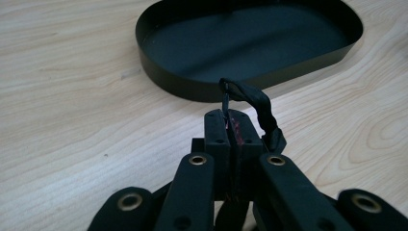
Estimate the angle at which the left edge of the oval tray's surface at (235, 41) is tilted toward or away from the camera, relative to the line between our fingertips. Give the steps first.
Normal (right, down, forward): [0.11, -0.55, -0.83]
Line between the fingertips: [1.00, 0.00, 0.00]
Result: 6° toward

